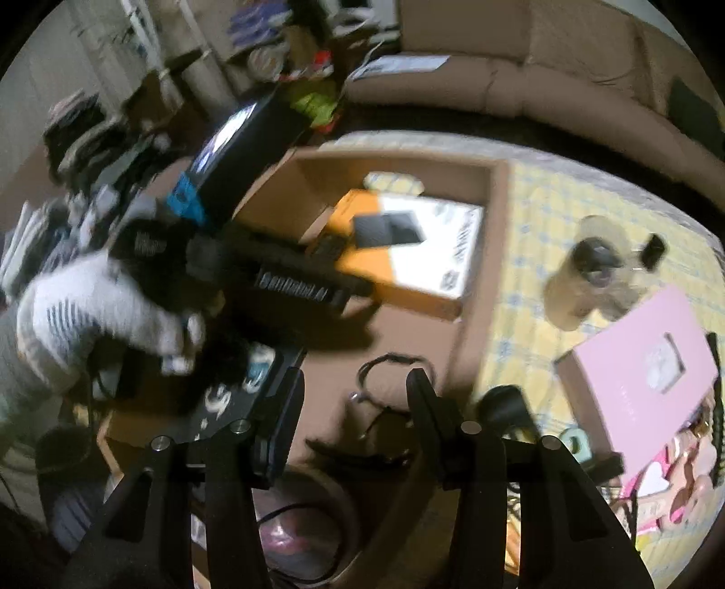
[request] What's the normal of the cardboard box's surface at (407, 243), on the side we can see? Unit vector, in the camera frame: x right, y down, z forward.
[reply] (-0.23, -0.53, -0.82)
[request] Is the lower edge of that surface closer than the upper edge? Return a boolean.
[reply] True
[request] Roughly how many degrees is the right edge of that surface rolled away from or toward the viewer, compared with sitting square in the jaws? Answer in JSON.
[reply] {"direction": "toward", "degrees": 15}
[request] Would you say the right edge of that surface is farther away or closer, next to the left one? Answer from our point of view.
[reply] Closer.
